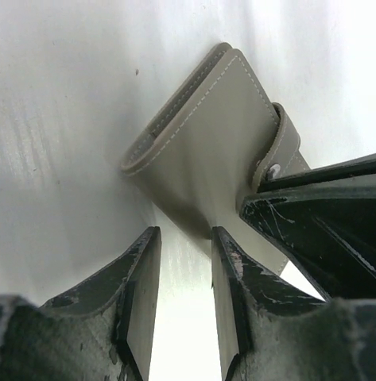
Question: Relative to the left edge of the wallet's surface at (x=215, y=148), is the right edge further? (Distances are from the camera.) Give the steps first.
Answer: Normal (right, down, forward): (0.57, 0.14, -0.81)
Result: yes

